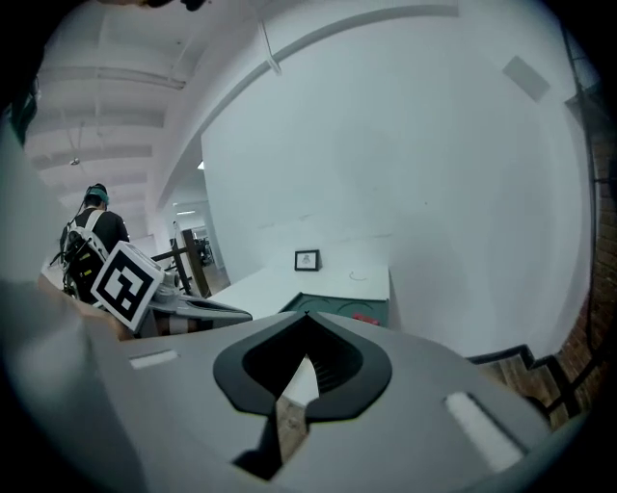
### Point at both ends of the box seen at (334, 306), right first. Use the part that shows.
(388, 310) and (282, 298)

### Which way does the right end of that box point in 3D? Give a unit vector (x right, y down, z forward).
x=0.85, y=-0.07, z=-0.52

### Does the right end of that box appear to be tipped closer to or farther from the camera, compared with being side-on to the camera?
Closer to the camera

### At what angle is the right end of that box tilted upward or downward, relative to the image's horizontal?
Downward by 7°

